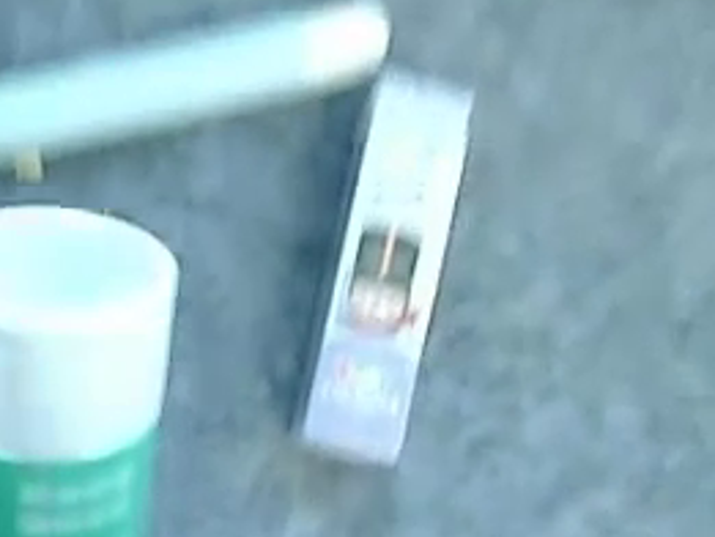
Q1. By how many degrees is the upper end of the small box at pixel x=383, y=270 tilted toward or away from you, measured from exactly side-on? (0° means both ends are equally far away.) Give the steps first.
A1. Ends: upper x=424, y=74; lower x=344, y=458
Axis, lower to upper (right, down, forward): x=0.19, y=-0.96, z=0.21
Result: Away by 12 degrees.

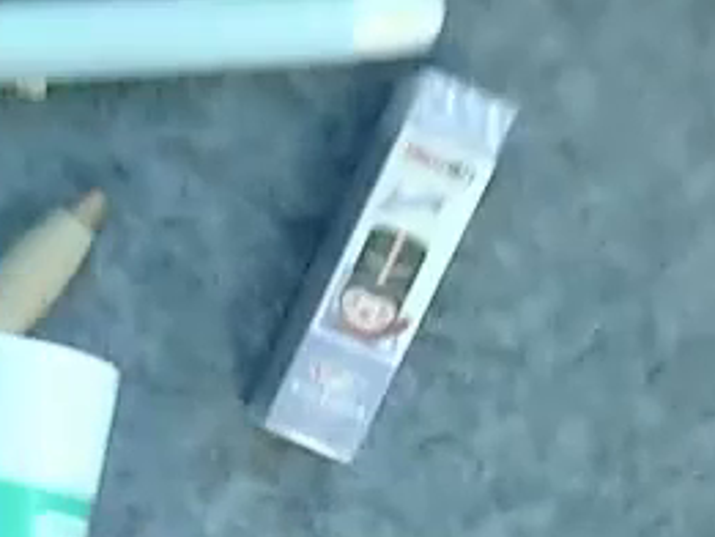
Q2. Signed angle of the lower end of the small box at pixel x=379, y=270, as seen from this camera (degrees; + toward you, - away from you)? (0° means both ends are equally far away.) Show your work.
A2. Ends: lower x=299, y=443; upper x=468, y=81
Axis, upper to lower (right, down, forward): x=-0.39, y=0.91, z=-0.12
Result: 7

